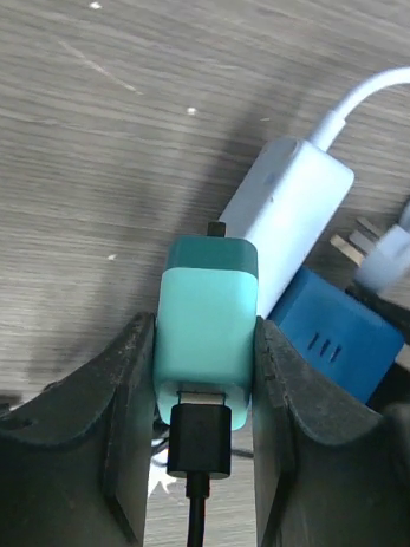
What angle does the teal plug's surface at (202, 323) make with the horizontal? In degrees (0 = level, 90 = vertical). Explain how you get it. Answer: Normal (right, down, forward): (-0.02, -0.42, -0.91)
Up: (0.36, 0.28, -0.89)
Result: 48°
